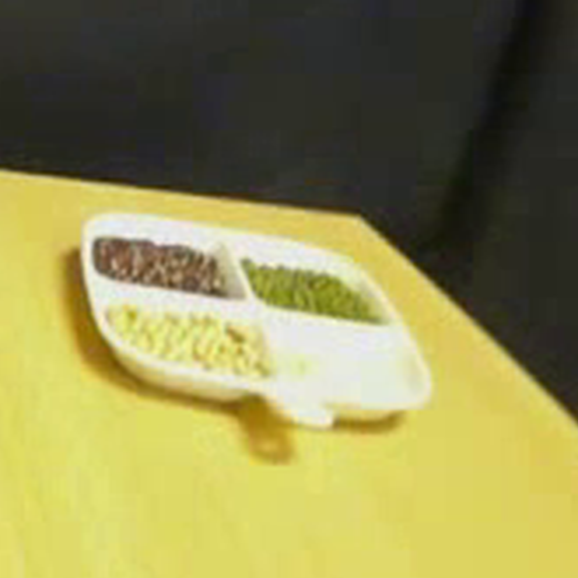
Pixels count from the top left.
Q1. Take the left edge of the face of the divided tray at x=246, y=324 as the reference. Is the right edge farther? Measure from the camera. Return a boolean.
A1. true

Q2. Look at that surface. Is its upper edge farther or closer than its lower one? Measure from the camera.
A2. farther

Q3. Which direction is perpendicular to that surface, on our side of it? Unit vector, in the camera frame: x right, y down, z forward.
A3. (0.30, -0.86, -0.41)

